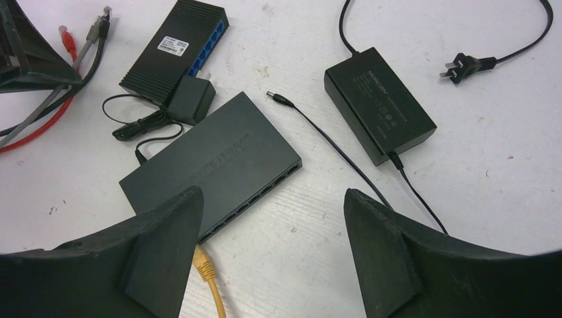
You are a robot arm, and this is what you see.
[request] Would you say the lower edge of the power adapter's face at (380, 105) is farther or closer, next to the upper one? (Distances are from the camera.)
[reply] Closer
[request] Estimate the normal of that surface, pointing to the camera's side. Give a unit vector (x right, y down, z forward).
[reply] x=-0.13, y=-0.33, z=-0.93
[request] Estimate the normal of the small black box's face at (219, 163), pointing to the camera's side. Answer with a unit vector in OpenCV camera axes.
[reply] x=-0.11, y=-0.33, z=-0.94
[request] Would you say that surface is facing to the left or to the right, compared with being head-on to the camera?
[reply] To the left
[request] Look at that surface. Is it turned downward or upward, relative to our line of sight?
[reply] Upward
